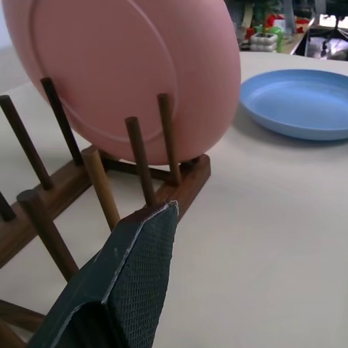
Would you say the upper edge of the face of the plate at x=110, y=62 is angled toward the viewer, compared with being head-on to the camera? Yes
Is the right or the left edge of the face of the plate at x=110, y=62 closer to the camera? The right edge
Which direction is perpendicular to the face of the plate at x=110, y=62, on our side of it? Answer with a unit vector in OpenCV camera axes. x=-0.46, y=0.60, z=-0.66
